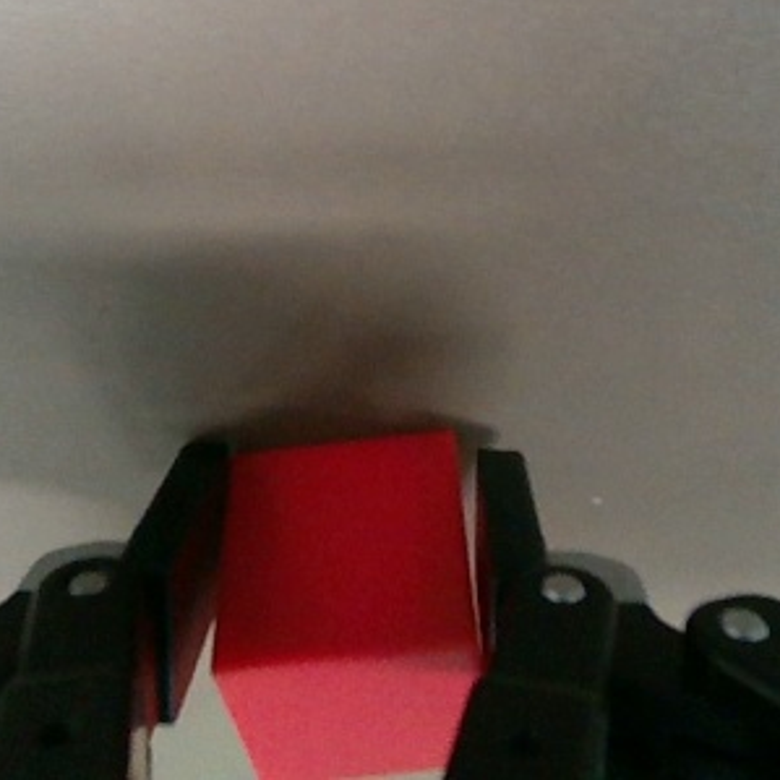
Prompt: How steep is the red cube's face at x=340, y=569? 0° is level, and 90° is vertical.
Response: 85°.

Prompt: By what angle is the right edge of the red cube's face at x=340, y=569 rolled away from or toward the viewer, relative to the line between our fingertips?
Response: Toward by 4°.

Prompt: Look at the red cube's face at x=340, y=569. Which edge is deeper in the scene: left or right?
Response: Left.

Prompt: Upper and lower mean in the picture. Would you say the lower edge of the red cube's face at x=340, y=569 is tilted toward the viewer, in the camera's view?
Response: Yep.

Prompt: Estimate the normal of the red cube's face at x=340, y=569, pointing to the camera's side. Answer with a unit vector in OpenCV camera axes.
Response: (-0.10, -0.60, -0.79)

